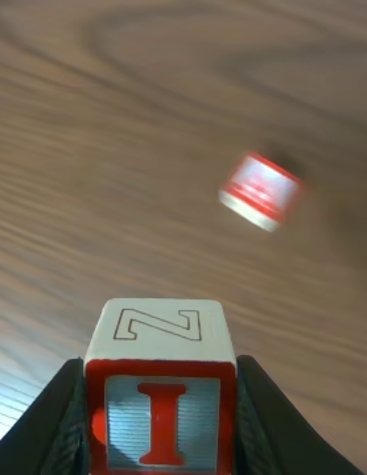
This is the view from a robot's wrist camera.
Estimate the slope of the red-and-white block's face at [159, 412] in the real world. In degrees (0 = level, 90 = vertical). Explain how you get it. Normal (right, down, forward): x=0.06, y=0.16, z=-0.99
Up: x=-0.04, y=-0.17, z=-0.98
Result: 20 deg
